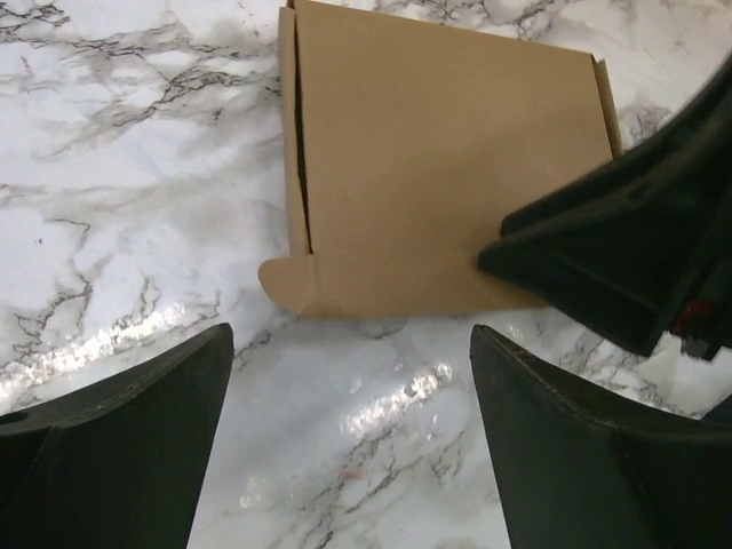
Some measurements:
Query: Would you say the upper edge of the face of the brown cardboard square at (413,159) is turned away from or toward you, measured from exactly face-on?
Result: away from me
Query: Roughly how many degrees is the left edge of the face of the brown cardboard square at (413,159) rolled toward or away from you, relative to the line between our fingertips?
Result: 19 degrees toward me
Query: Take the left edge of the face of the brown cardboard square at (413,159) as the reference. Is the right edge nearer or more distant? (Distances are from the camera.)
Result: more distant
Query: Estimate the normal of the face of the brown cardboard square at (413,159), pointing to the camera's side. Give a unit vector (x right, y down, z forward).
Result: x=0.32, y=-0.18, z=-0.93
